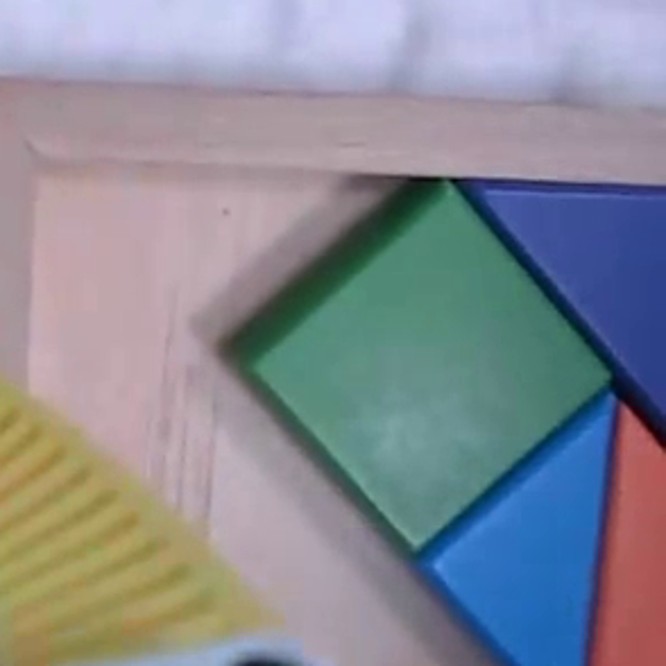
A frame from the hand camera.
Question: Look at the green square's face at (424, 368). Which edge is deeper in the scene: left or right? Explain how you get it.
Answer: Normal (right, down, forward): x=0.40, y=0.24, z=-0.89
Result: The right edge.

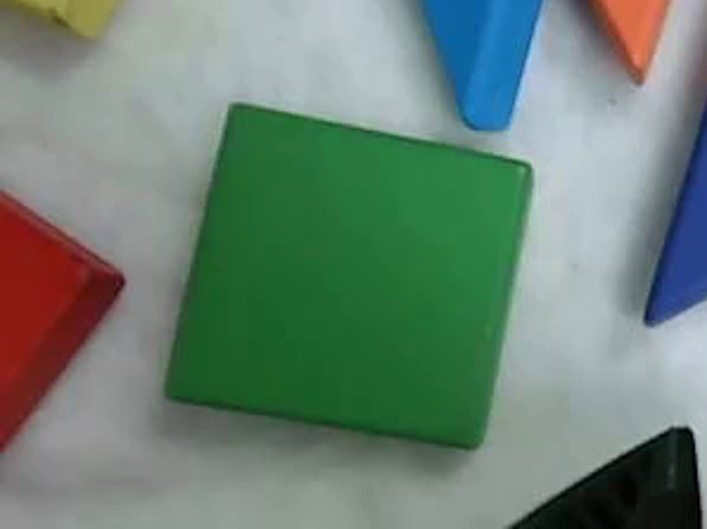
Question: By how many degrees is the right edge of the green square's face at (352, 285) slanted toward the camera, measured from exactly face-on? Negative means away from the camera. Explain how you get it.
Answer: Normal (right, down, forward): x=-0.26, y=-0.12, z=-0.96
Result: 15

